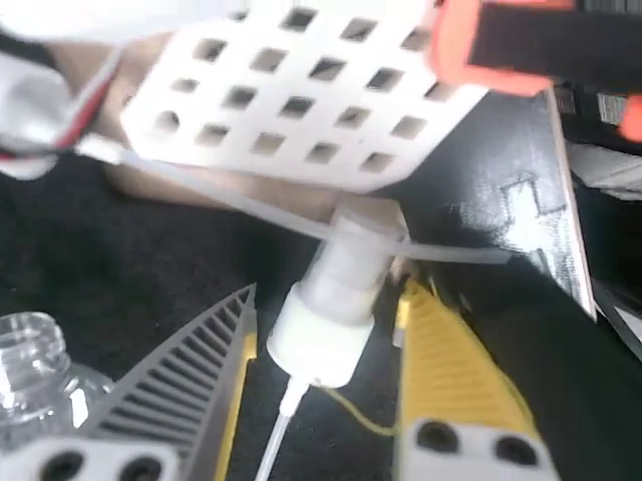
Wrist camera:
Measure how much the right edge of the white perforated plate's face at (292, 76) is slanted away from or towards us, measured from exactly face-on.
Towards by 4°.
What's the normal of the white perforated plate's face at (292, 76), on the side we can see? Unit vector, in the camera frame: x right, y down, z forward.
(-0.01, 0.43, -0.90)
